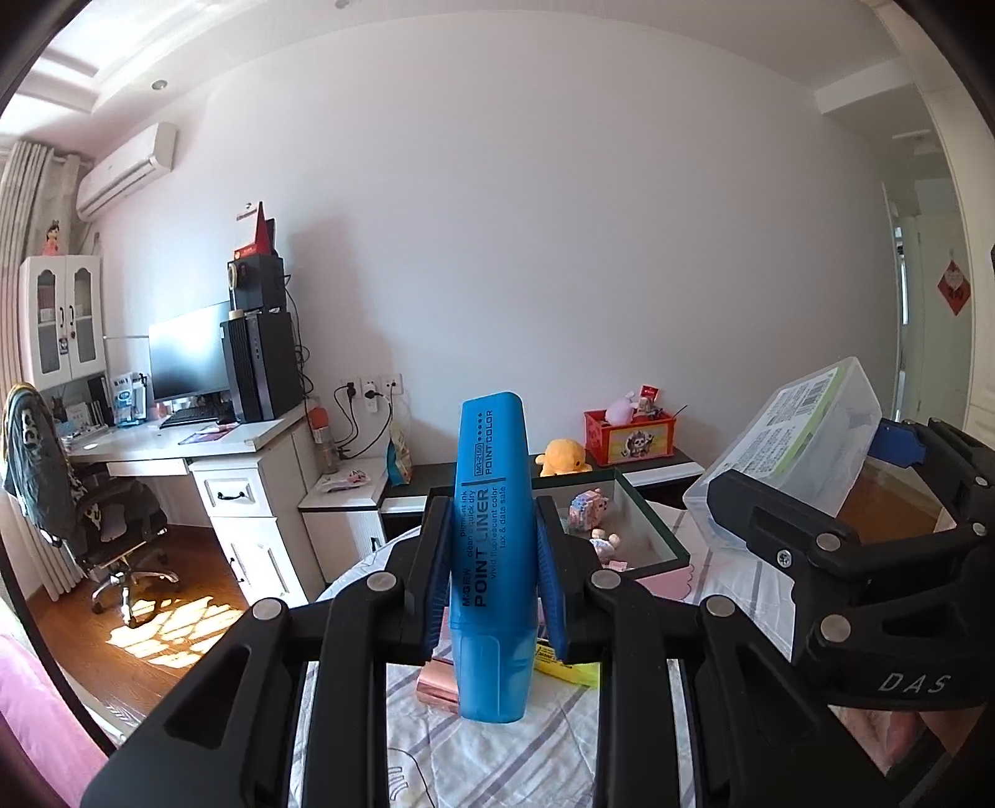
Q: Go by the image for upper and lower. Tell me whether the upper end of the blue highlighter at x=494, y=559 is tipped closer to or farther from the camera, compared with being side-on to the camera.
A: Farther from the camera.
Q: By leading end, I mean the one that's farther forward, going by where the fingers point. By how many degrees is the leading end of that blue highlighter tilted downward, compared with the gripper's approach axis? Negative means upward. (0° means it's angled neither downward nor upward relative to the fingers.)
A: -43
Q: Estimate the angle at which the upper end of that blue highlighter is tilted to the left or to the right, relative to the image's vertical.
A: To the right by 1°.
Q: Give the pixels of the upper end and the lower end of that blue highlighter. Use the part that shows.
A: x=495, y=392 and x=492, y=722
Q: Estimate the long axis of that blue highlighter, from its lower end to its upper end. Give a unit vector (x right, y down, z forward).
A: x=0.00, y=-0.84, z=0.54
